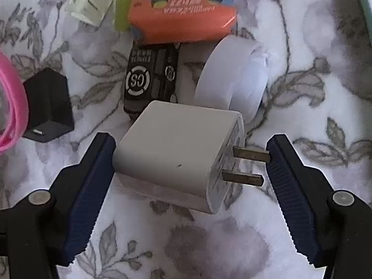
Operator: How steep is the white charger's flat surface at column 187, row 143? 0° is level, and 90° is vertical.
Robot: 40°.
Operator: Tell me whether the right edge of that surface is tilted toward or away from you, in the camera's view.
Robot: Toward.
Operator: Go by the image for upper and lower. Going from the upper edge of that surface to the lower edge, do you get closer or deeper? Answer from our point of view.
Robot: Closer.
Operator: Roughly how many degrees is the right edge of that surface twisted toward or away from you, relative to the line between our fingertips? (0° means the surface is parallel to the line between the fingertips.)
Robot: 10° toward.
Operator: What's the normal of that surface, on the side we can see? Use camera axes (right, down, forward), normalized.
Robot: (-0.17, -0.70, -0.69)
